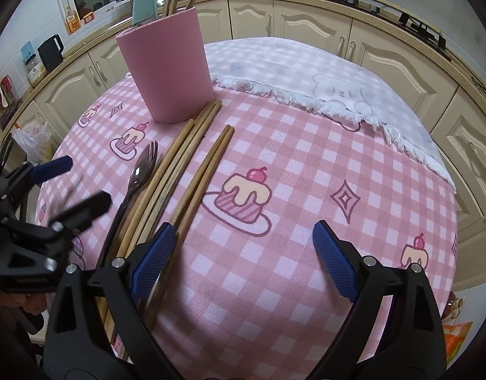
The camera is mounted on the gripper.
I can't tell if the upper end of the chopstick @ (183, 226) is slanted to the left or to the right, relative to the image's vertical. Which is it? to the right
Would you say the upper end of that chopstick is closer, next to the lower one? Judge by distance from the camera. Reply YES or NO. NO
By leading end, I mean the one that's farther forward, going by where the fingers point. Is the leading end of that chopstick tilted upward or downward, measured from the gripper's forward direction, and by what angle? upward by 45 degrees
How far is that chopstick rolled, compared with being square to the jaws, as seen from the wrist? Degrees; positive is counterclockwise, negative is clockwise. -23
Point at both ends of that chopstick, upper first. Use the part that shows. (229, 125) and (147, 328)
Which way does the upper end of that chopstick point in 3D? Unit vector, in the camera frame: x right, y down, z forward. [0.30, -0.87, 0.40]
